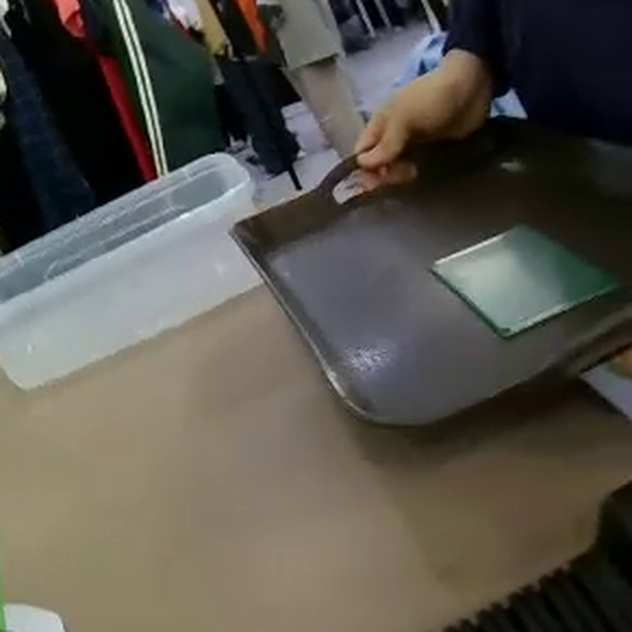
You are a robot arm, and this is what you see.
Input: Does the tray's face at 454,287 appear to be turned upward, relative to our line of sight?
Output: yep
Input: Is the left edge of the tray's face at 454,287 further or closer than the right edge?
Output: further
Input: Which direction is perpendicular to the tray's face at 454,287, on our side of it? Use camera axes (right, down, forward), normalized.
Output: x=-0.34, y=-0.83, z=-0.44
